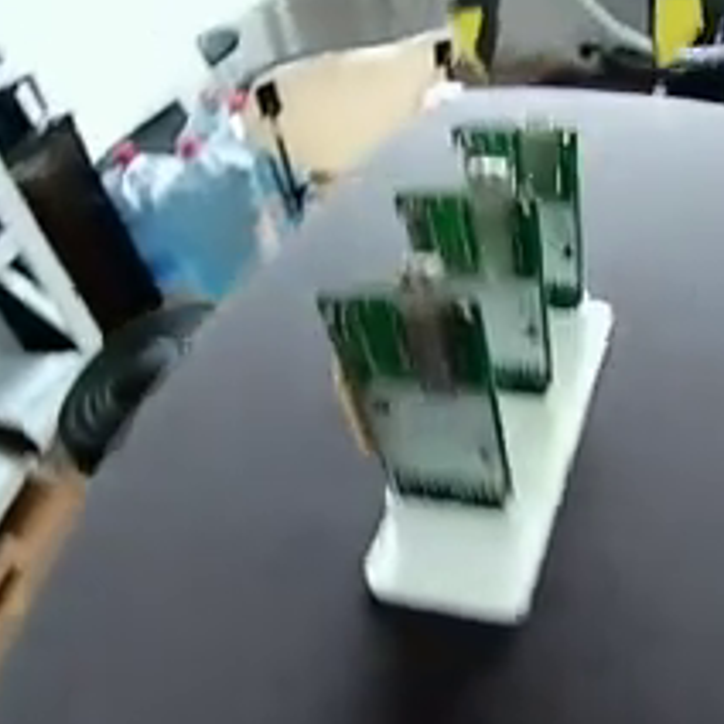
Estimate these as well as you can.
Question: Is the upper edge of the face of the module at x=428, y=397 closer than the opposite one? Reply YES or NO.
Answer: YES

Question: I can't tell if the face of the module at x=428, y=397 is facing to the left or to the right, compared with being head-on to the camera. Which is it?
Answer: to the left

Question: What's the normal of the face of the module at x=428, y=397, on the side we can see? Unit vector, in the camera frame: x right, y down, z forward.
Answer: [-0.32, 0.64, -0.70]

